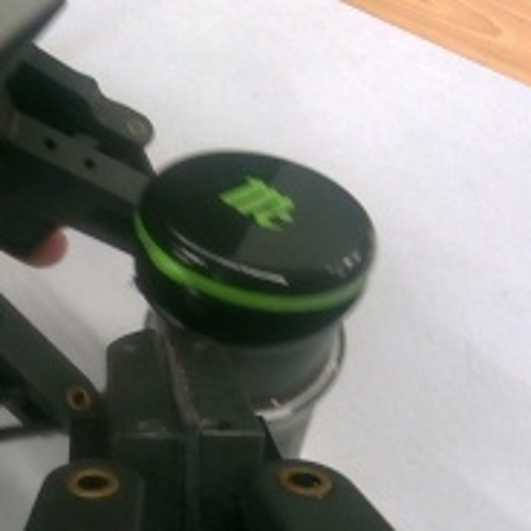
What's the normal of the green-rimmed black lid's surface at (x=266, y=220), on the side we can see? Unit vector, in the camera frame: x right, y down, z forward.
(0.23, -0.74, -0.63)
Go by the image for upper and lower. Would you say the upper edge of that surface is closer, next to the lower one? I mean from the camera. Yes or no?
No.
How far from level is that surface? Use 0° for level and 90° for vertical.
12 degrees.
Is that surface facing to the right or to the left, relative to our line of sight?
Right.
